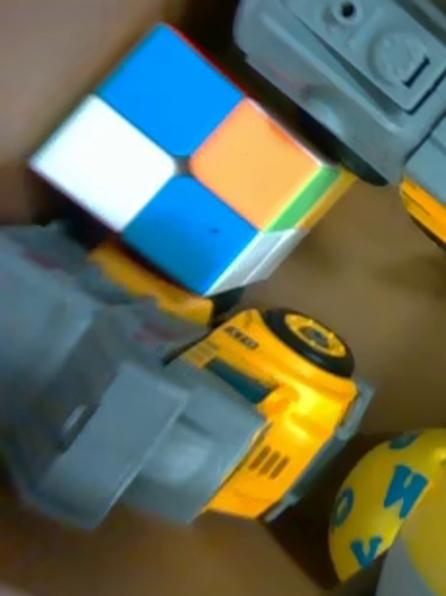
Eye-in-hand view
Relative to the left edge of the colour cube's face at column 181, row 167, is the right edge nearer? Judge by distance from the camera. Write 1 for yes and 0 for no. 1
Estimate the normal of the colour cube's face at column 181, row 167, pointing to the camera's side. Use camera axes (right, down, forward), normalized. (-0.35, 0.15, -0.93)
